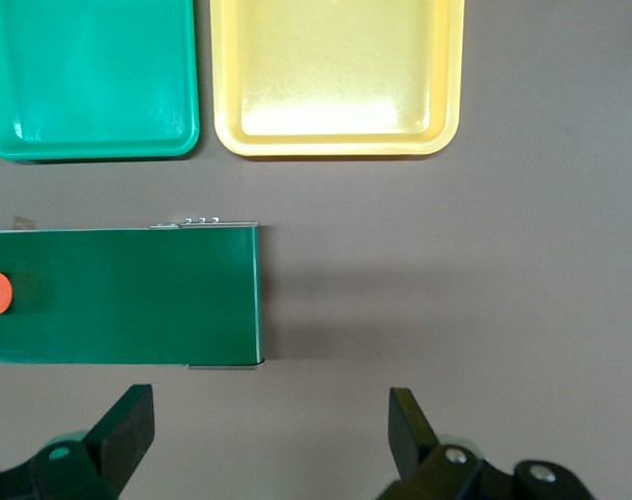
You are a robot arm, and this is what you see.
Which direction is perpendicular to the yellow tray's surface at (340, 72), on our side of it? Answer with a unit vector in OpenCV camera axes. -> x=-0.01, y=0.15, z=-0.99
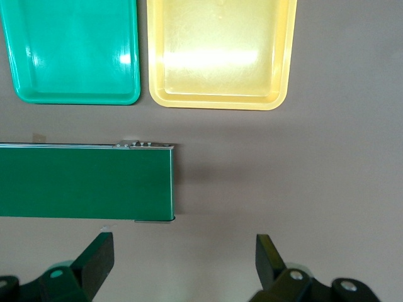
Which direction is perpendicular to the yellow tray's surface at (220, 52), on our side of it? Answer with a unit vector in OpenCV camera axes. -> x=-0.03, y=0.25, z=-0.97
